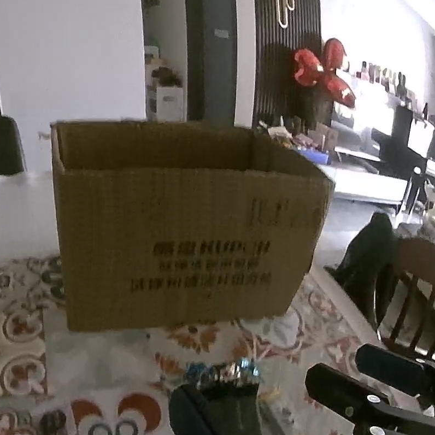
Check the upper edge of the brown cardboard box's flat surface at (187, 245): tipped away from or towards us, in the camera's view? Towards
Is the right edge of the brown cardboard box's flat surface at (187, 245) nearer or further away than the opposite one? Further away
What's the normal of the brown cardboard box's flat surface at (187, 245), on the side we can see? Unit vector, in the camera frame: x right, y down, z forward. [0.37, 0.50, -0.78]
